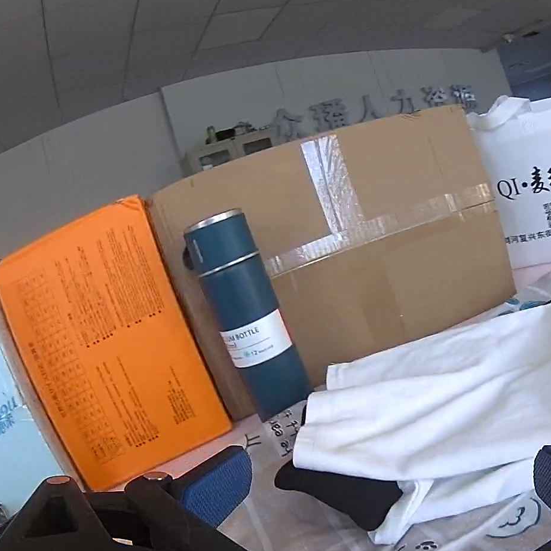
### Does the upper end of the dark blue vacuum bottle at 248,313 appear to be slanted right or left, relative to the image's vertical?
Left.

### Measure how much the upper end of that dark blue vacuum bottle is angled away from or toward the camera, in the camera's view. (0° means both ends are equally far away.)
9° toward.

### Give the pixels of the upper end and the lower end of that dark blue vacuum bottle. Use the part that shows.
213,215 and 288,409

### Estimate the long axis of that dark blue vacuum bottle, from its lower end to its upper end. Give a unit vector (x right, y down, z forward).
(-0.35, -0.93, -0.09)

